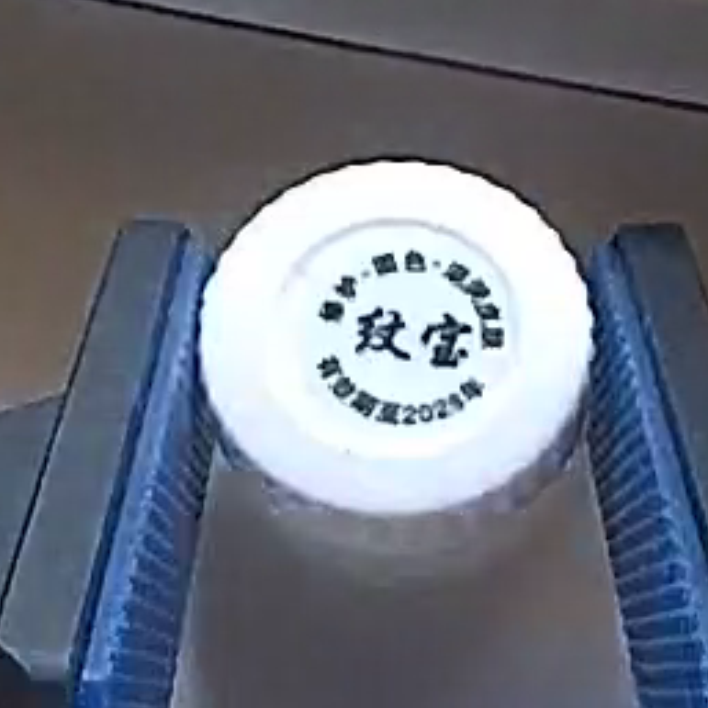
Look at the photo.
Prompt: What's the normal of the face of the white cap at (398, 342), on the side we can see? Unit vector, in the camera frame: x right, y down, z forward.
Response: (-0.06, -0.29, -0.95)

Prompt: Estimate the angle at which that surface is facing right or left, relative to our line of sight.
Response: 2 degrees left

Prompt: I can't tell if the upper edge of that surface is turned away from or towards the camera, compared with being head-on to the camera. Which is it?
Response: away from the camera

